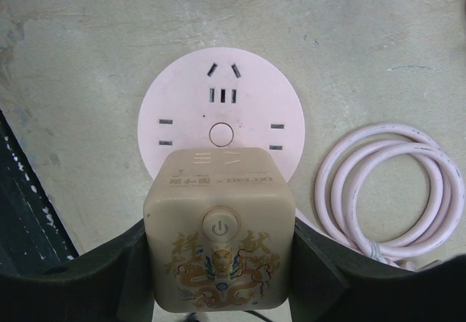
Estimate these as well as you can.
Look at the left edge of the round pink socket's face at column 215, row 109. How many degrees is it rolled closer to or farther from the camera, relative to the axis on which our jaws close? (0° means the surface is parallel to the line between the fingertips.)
1° farther
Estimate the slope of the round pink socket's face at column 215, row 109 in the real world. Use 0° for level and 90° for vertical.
1°
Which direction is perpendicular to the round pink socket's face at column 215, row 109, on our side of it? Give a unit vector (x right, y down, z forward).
x=0.02, y=0.16, z=-0.99
